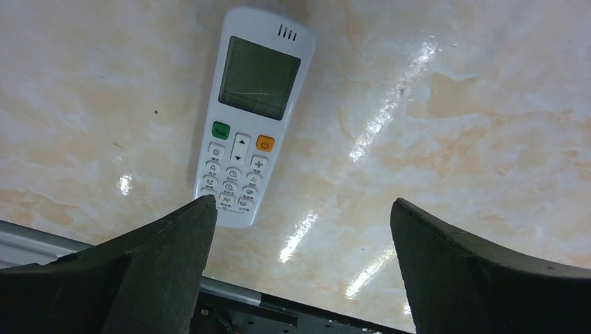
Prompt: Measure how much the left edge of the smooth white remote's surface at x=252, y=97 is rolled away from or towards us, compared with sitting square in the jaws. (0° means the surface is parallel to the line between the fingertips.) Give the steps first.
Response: Normal (right, down, forward): x=0.00, y=0.55, z=-0.84
Line between the fingertips: x=1.00, y=0.00, z=-0.02
Result: towards us by 1 deg

